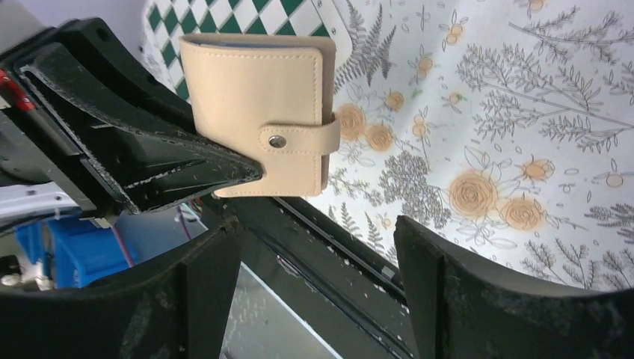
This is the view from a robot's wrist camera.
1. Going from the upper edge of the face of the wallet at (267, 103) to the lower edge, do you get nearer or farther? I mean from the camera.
farther
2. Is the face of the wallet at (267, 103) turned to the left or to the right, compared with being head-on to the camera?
to the left
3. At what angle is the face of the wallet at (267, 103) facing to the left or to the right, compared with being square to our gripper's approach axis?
to the left by 4 degrees
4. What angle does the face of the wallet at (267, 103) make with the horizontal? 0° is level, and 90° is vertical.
44 degrees
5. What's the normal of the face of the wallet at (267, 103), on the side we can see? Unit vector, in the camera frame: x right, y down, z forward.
[-0.08, 0.66, -0.75]
